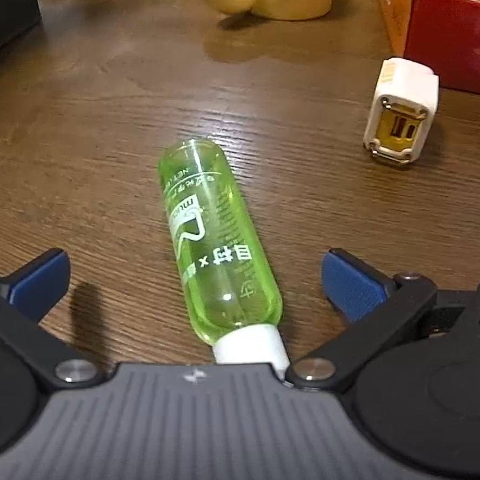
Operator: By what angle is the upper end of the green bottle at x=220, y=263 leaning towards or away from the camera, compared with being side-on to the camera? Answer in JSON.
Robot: {"direction": "away", "degrees": 33}
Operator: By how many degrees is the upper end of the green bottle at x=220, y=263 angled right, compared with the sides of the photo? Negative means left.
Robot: -16
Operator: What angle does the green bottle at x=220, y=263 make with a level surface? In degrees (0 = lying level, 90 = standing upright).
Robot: 3°
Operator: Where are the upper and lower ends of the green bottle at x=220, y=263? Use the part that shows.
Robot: x=185, y=141 and x=256, y=384
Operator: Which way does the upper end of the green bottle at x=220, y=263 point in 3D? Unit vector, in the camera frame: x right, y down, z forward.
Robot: x=-0.27, y=-0.80, z=0.53
